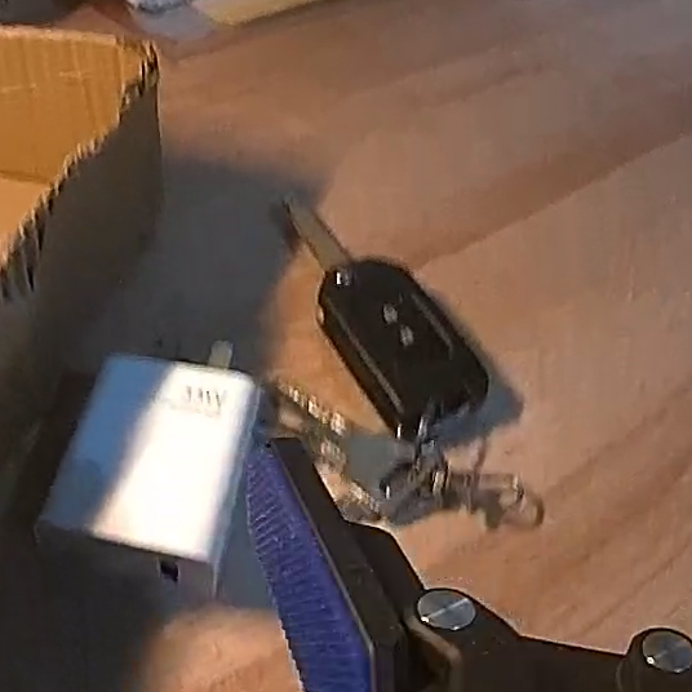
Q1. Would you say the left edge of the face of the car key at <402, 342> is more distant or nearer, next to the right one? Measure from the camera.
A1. nearer

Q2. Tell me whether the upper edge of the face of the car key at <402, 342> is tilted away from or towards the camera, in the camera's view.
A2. away

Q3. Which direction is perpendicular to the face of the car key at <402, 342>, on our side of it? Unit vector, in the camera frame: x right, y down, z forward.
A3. [0.10, -0.65, -0.75]

